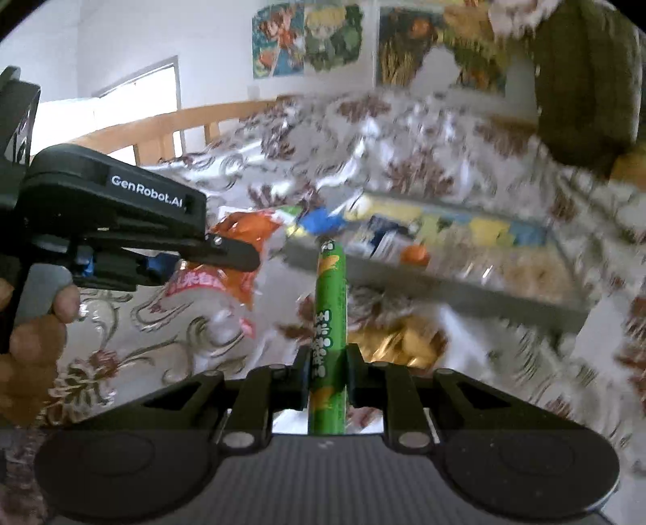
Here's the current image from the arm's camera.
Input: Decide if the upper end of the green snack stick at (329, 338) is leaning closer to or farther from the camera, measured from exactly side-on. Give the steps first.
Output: Ends: upper (332, 240); lower (326, 435)
Axis, lower to upper (right, down, forward): (0.04, -0.71, 0.71)
Result: Farther from the camera.
